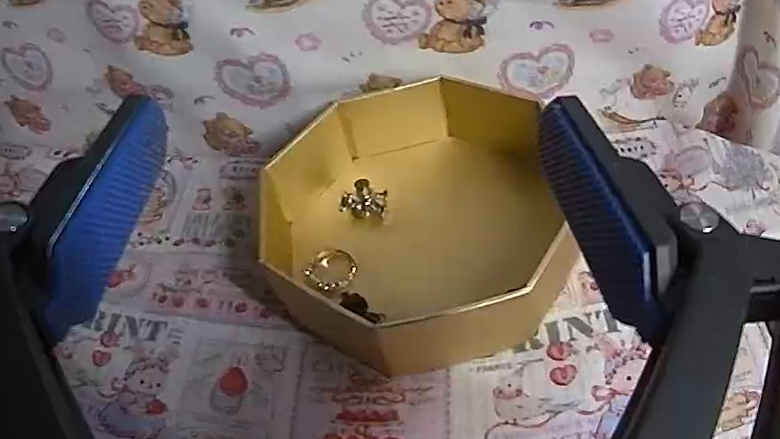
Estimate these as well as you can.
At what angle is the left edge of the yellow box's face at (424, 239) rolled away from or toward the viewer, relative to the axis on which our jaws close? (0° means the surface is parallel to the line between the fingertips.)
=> 11° away from the viewer
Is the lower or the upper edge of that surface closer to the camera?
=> the lower edge
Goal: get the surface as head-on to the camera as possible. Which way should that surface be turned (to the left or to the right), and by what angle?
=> turn it 7° to the right
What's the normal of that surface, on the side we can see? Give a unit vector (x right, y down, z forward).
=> (-0.14, -0.60, -0.79)
